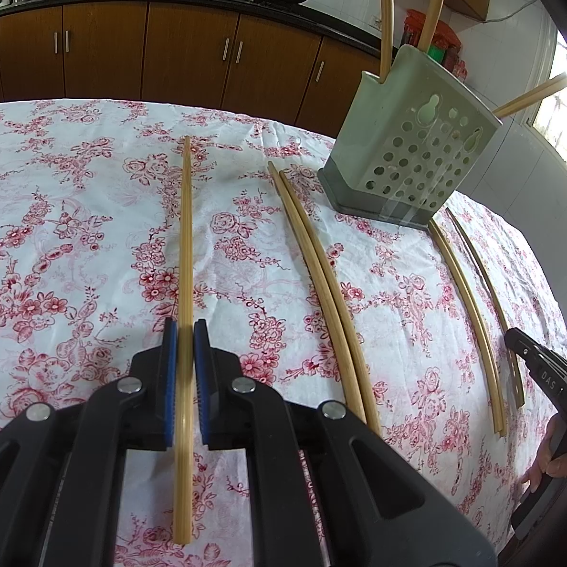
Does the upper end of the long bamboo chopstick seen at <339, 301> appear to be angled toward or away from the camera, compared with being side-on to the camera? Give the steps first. Ends: upper <281, 171>; lower <376, 437>
Axis, lower to upper (right, down, forward): [-0.26, -0.84, 0.48]
Result: Away
